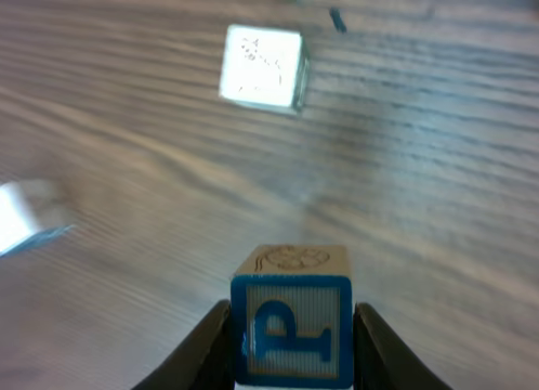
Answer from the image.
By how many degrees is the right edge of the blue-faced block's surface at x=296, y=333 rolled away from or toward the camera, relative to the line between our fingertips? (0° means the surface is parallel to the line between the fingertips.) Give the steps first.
Normal (right, down, forward): (-0.14, -0.04, -0.99)
Line between the fingertips: (1.00, 0.01, -0.07)
Result: toward by 4°

